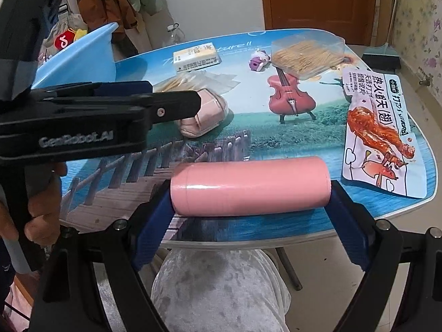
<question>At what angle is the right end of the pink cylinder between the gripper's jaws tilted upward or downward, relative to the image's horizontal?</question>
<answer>5 degrees upward</answer>
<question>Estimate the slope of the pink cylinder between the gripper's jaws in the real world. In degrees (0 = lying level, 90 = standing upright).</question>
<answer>3 degrees</answer>
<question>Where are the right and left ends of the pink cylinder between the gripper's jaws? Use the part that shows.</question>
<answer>column 330, row 179 and column 170, row 192</answer>
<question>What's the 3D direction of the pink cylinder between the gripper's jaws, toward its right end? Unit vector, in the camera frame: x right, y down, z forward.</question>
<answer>(0.99, -0.07, -0.14)</answer>
